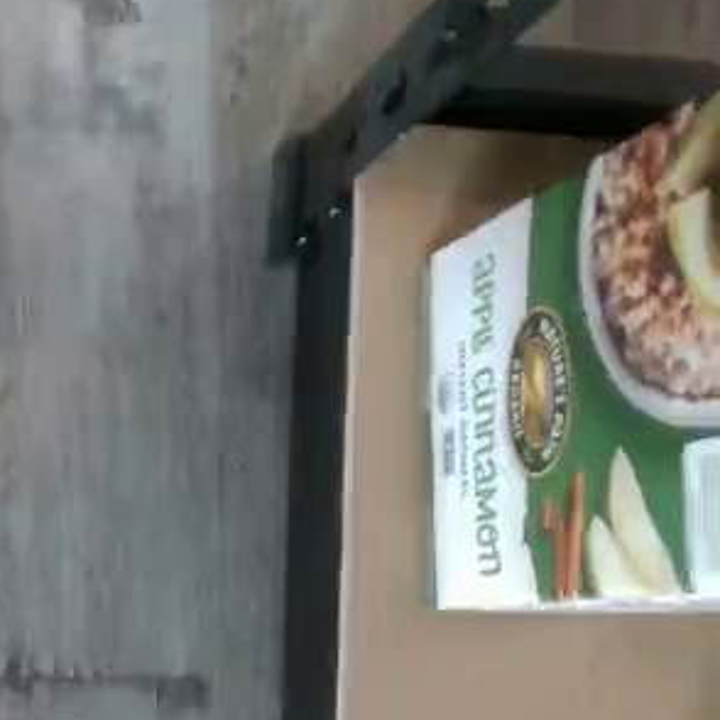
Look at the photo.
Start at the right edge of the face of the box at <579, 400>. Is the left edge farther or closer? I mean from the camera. farther
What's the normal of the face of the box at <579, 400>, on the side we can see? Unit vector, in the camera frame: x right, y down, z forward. (-0.93, -0.02, -0.37)
